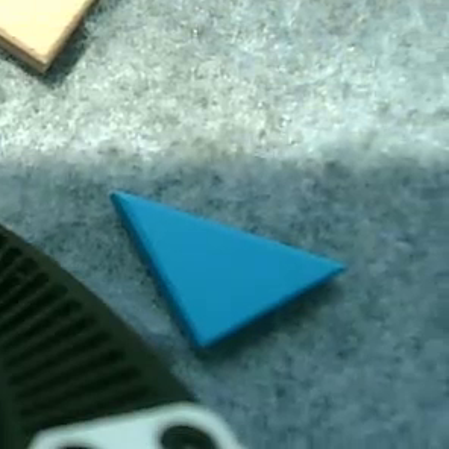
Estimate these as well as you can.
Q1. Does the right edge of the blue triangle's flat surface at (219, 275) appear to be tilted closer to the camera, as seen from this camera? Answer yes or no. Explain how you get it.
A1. Normal (right, down, forward): (0.30, -0.12, -0.95)
Result: No

